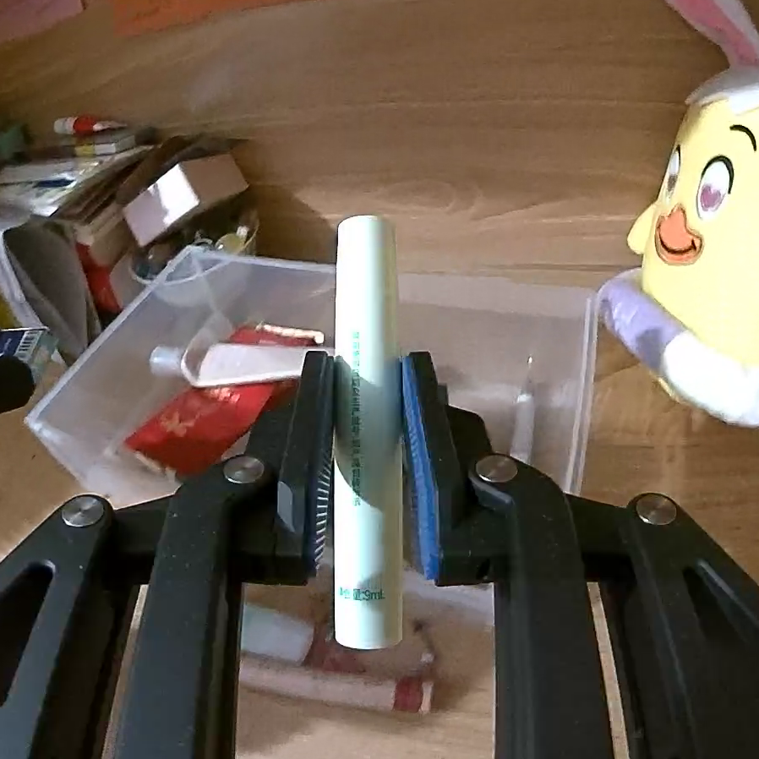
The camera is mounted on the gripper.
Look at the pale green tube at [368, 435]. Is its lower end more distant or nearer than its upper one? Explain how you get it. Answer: Ends: lower [371, 650]; upper [365, 215]
Axis, upper to lower (right, down, forward): x=0.02, y=0.97, z=-0.25
Result: Nearer.
